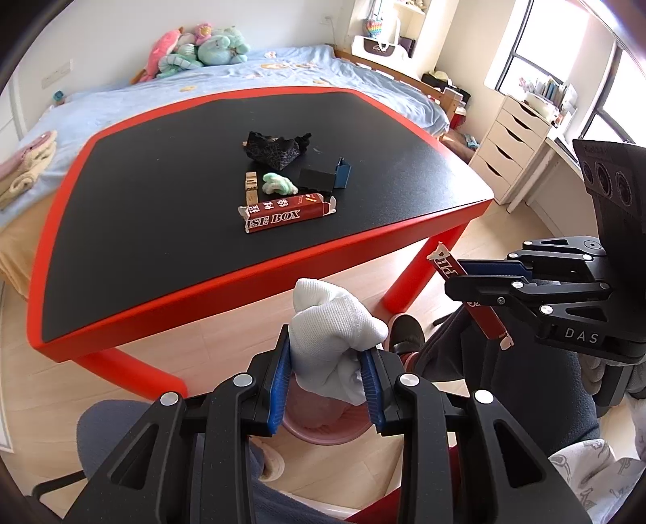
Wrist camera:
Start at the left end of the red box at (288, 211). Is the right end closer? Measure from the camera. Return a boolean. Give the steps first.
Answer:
Ends: right (336, 202); left (240, 222)
Axis, left to right (right, down, forward): [0.90, -0.26, 0.36]
Result: false
